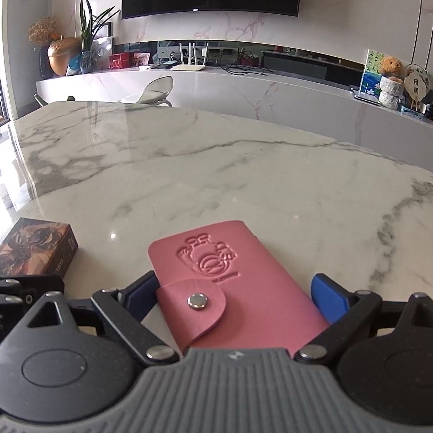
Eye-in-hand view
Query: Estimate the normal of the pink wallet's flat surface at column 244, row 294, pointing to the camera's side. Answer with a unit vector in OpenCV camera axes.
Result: [0.04, -0.78, -0.63]
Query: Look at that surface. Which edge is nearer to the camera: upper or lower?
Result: Lower
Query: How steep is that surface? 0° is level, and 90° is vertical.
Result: 2 degrees
